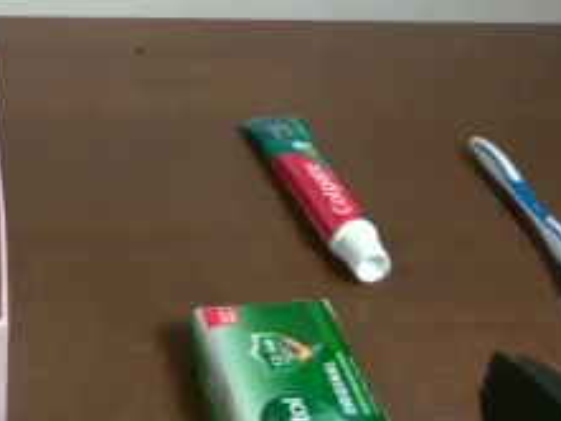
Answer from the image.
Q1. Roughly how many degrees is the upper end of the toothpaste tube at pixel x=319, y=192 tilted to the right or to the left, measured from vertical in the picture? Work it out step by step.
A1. Ends: upper x=262, y=110; lower x=379, y=279
Result: left by 35 degrees

